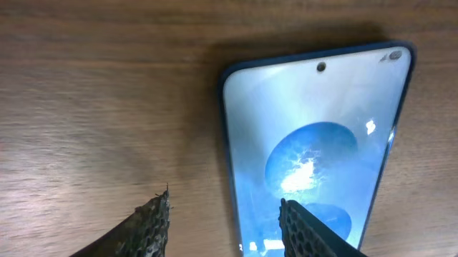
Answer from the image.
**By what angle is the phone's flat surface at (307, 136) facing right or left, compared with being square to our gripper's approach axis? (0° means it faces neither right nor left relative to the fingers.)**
8 degrees right

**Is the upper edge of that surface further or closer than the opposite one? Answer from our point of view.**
closer

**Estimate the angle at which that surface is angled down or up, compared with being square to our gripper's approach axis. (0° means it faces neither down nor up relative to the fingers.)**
3 degrees down

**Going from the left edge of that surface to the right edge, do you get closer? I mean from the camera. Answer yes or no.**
no

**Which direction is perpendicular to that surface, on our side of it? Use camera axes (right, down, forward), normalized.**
[0.13, 0.49, -0.87]

